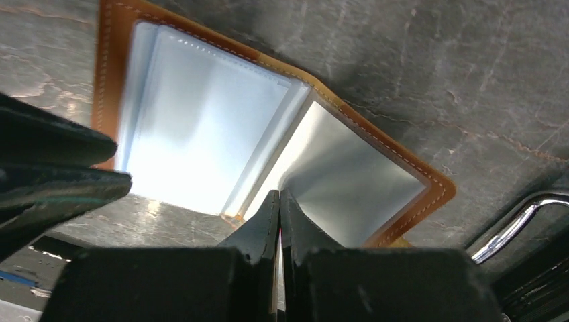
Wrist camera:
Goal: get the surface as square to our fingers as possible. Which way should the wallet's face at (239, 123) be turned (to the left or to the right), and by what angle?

turn it 7 degrees right

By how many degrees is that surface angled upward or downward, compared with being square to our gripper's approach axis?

20 degrees up

